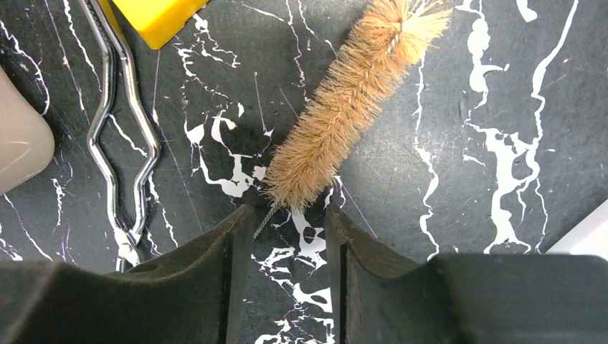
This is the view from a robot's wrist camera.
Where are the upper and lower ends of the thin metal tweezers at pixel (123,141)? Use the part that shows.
(113,1) and (132,269)
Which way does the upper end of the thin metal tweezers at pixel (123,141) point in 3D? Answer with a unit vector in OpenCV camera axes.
(0.14, -0.93, -0.35)
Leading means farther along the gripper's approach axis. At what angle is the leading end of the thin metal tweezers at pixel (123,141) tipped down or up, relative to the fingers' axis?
62° up.
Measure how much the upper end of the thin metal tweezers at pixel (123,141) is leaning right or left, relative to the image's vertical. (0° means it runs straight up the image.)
4° left.
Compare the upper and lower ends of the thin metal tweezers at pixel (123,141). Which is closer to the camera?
Upper.
